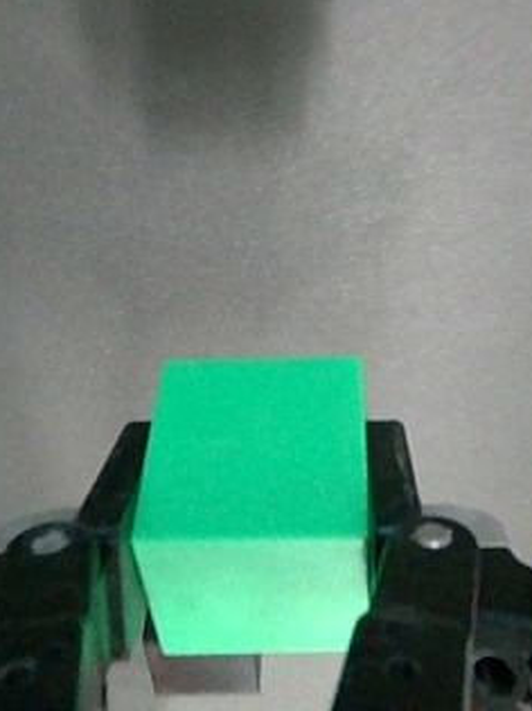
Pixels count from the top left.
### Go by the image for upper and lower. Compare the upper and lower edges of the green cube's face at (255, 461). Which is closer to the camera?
the lower edge

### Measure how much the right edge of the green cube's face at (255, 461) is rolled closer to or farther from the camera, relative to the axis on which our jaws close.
0°

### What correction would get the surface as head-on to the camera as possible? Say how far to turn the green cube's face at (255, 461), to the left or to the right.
turn it to the right by 5°

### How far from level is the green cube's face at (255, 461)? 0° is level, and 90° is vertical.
88°

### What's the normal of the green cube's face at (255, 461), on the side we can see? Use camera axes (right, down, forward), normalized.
[-0.06, -0.67, -0.74]

